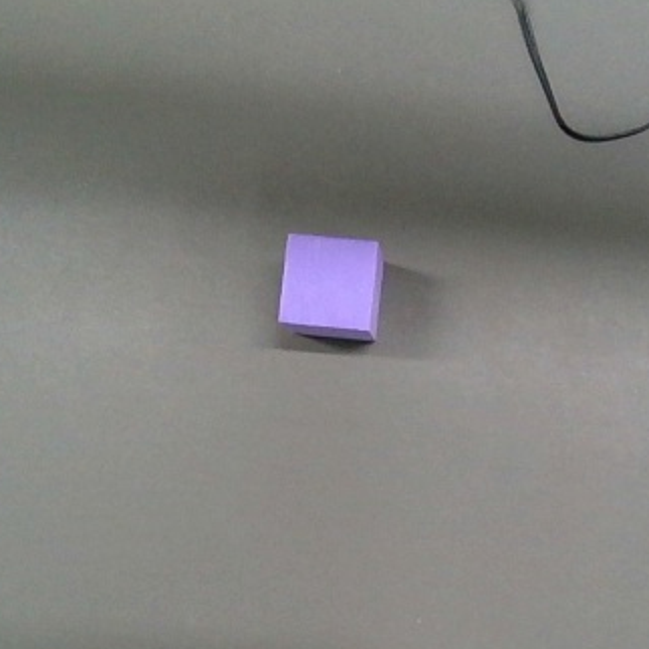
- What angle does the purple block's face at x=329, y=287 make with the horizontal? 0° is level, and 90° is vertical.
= 3°.
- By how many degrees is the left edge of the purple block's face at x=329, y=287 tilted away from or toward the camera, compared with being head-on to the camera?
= Away by 5°.
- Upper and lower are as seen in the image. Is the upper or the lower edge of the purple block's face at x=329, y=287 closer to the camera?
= Lower.
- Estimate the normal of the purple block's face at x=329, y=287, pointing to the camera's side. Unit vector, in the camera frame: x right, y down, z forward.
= [-0.09, -0.16, -0.98]
